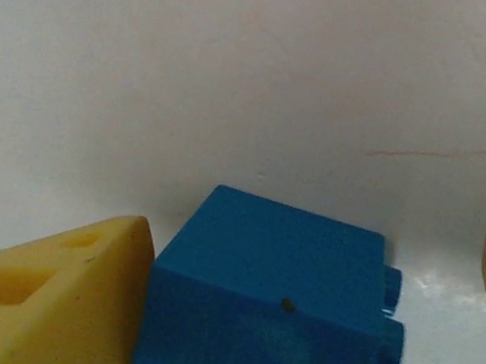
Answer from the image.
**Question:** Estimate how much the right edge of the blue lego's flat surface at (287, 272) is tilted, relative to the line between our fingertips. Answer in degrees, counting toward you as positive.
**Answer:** -13

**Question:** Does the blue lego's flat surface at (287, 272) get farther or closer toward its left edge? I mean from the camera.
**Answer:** Closer.

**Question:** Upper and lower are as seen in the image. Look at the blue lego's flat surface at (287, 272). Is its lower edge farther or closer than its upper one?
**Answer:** Closer.

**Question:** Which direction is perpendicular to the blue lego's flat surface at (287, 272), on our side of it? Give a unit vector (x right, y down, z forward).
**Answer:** [0.18, -0.85, -0.49]

